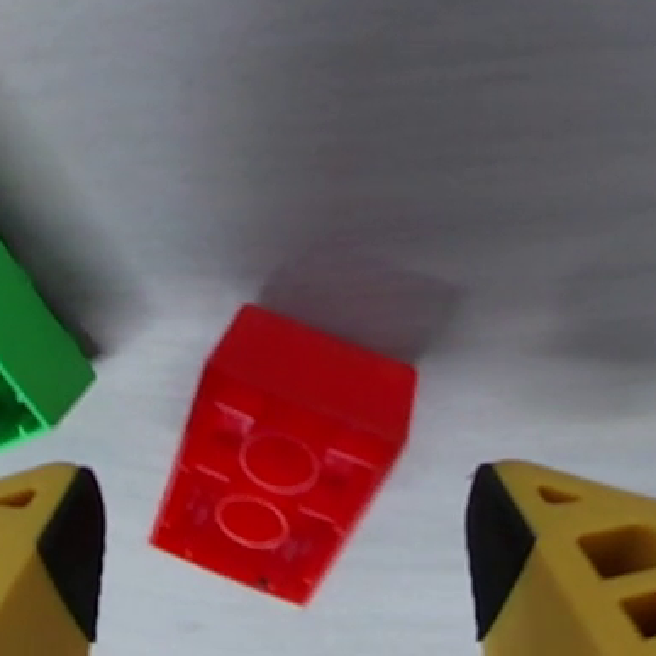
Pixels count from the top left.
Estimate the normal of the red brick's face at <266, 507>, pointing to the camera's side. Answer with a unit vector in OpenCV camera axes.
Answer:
(-0.15, 0.42, -0.90)
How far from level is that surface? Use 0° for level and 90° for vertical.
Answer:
6°
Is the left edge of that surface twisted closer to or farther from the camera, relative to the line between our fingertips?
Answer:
Farther
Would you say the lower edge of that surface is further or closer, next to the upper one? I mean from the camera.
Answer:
Further
